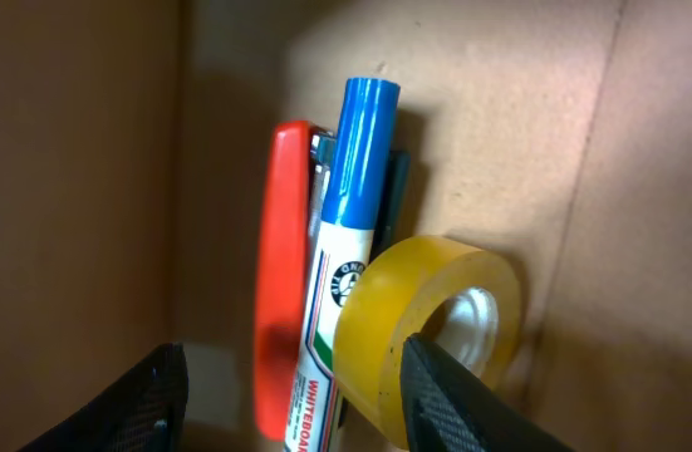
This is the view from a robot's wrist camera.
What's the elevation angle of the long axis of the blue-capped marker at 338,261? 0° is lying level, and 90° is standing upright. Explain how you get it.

Ends: upper 378,79; lower 296,451
Axis, lower to upper (right, down, forward): (0.21, -0.96, -0.16)
Up: (-0.04, 0.20, -0.98)
Result: 2 degrees

